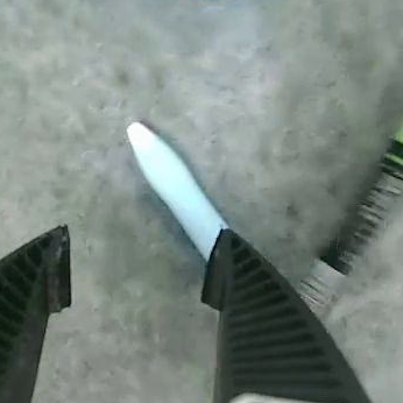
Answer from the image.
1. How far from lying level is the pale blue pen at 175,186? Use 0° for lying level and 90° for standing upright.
7 degrees
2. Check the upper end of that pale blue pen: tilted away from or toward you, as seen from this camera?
toward
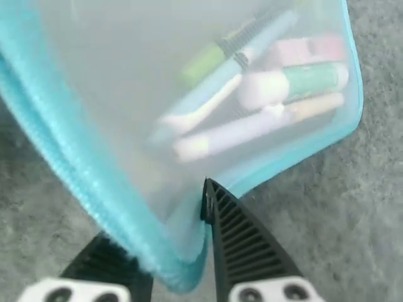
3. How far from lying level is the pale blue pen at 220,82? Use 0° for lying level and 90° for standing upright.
12 degrees
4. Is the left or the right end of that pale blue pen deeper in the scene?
right
